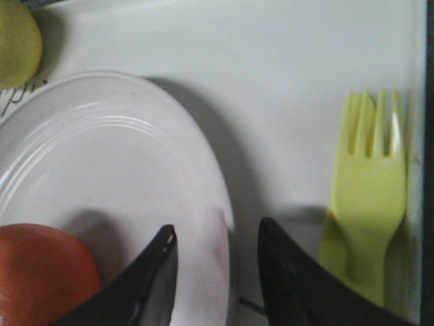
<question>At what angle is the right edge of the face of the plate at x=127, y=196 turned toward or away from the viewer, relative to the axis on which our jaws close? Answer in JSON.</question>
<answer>{"direction": "toward", "degrees": 26}</answer>
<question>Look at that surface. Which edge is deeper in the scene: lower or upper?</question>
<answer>upper</answer>
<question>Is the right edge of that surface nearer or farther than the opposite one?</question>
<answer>nearer</answer>
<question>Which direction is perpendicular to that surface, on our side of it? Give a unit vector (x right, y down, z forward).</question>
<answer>[-0.45, -0.28, -0.85]</answer>
